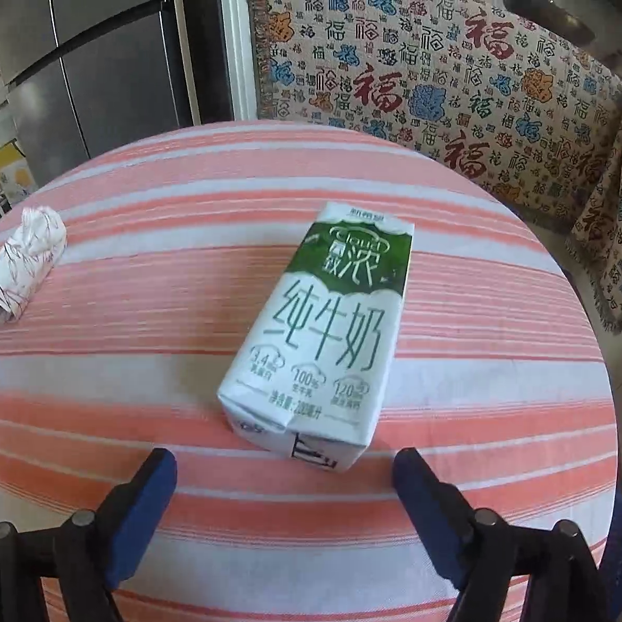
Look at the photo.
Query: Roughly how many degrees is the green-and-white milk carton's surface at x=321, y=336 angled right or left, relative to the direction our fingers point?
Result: Left by 2°
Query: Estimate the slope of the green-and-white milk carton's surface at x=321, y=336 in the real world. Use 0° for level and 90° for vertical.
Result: 2°
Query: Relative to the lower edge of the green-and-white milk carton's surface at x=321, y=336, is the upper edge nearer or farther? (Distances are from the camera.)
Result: Farther
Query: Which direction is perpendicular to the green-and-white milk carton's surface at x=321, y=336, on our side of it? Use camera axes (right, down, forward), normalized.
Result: [0.04, -0.63, -0.78]
